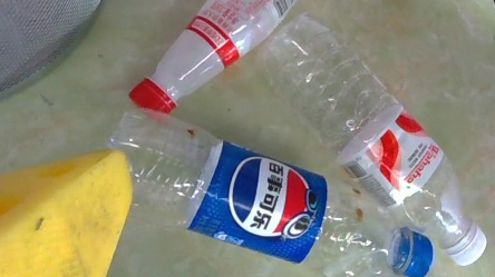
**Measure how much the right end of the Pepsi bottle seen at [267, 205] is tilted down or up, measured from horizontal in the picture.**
down by 22°

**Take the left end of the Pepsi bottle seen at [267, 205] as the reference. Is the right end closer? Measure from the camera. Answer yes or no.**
no

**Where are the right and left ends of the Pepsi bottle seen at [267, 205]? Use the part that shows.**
[430, 269] and [108, 142]

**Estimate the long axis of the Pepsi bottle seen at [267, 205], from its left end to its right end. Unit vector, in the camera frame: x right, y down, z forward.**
(0.90, 0.39, 0.18)

